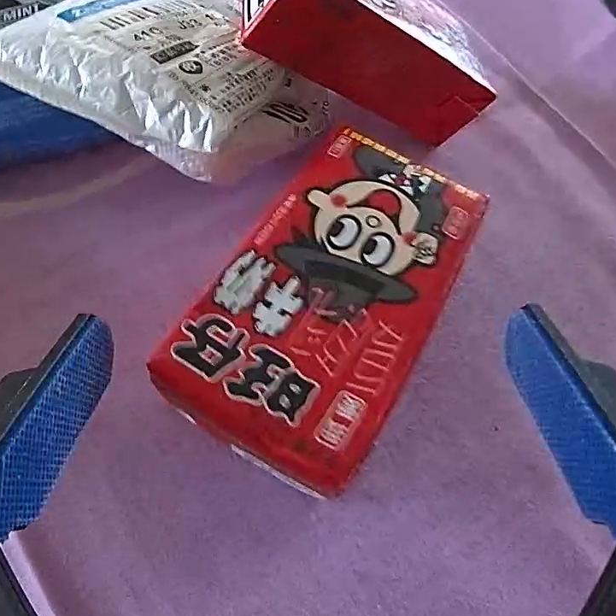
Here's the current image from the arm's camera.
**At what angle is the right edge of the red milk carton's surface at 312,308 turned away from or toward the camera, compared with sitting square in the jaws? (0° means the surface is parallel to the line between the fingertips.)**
5° away from the camera.

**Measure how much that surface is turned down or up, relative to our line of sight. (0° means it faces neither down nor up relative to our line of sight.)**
21° up.

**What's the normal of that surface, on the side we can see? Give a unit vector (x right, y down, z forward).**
[0.09, -0.37, -0.93]

